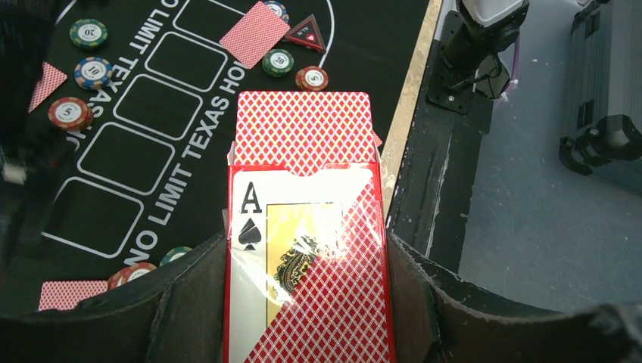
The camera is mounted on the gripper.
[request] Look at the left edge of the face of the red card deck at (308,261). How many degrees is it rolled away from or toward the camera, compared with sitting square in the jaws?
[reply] Toward by 2 degrees.
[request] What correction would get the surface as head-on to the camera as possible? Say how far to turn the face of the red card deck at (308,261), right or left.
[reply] 0 degrees.
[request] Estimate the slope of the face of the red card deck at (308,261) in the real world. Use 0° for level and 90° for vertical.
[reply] 8 degrees.
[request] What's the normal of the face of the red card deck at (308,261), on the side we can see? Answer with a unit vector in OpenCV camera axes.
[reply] x=0.04, y=-0.30, z=-0.95
